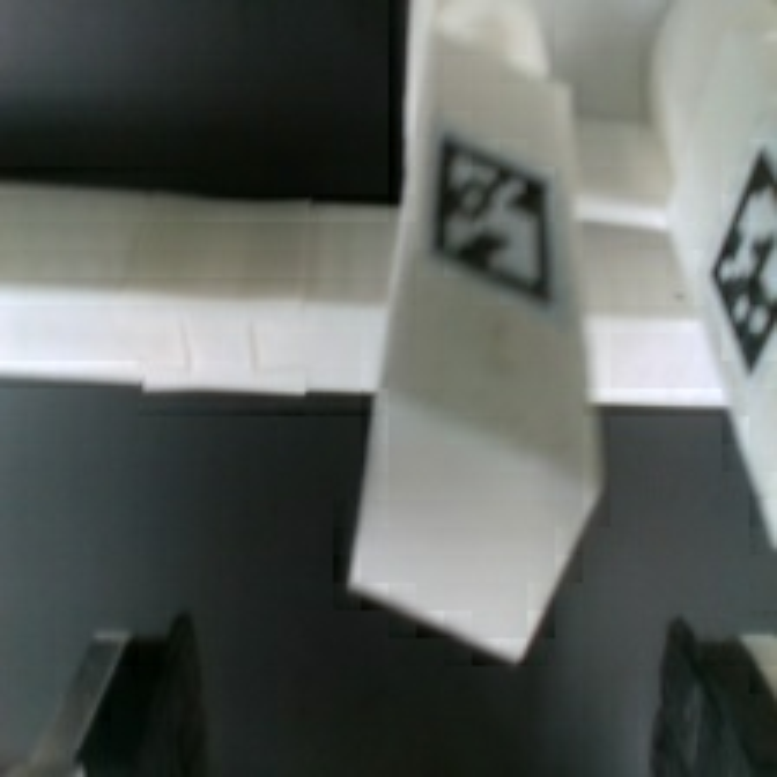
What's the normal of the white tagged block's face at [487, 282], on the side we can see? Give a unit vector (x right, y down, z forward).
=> [0.18, -0.66, -0.73]
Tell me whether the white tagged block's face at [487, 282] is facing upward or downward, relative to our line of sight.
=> Up.
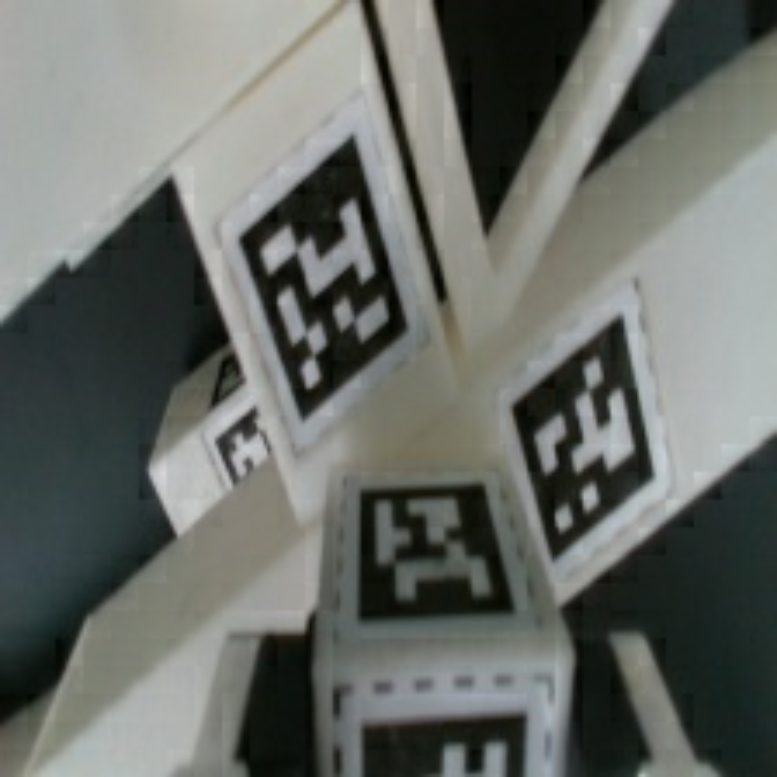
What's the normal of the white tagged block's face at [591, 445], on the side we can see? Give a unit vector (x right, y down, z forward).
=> [0.06, 0.36, -0.93]
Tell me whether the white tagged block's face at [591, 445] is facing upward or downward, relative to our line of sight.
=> Down.
